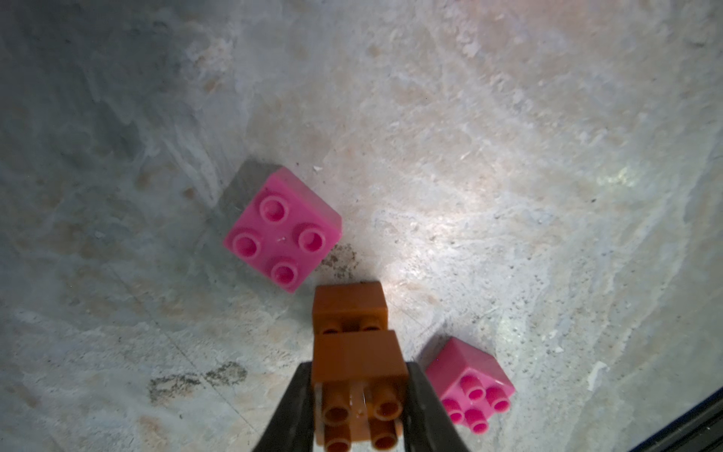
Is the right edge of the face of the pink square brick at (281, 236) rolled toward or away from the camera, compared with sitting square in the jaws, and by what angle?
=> away by 3°
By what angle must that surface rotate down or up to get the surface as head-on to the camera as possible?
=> turn it up by 22°
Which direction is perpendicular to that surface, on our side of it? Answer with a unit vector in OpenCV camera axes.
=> (0.06, 0.34, -0.94)
